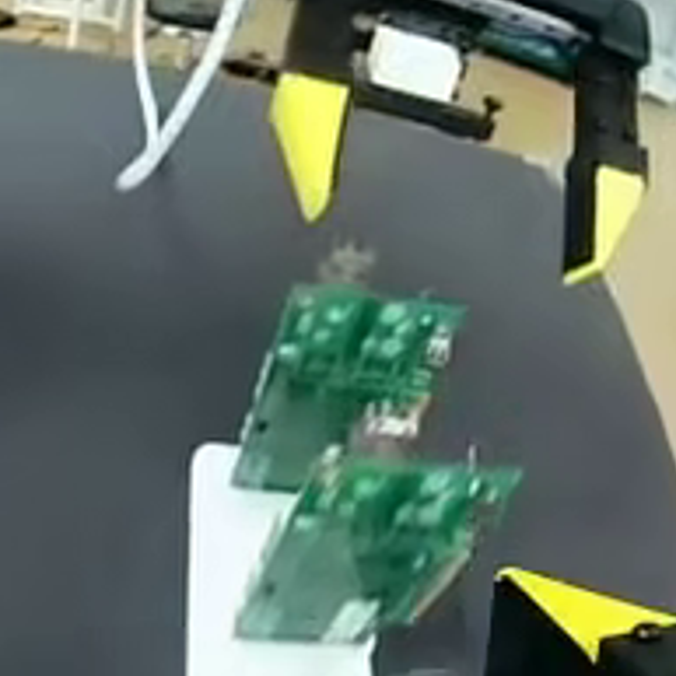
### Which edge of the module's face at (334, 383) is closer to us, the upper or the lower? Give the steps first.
Normal (right, down, forward): (0.12, 0.66, -0.74)
Result: upper

